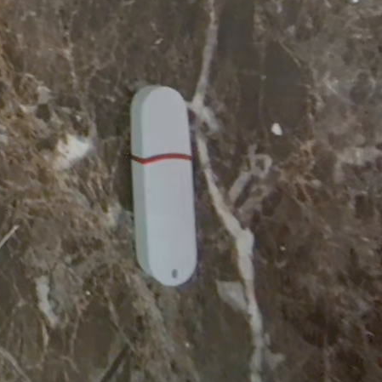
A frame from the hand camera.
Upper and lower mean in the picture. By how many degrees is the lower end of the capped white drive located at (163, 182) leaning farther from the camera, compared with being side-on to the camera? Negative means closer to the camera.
13
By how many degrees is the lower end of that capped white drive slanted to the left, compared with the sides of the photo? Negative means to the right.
-3
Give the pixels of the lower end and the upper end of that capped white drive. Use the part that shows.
(169, 286) and (158, 85)
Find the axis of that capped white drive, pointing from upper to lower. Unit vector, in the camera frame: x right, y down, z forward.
(-0.03, 0.97, 0.23)
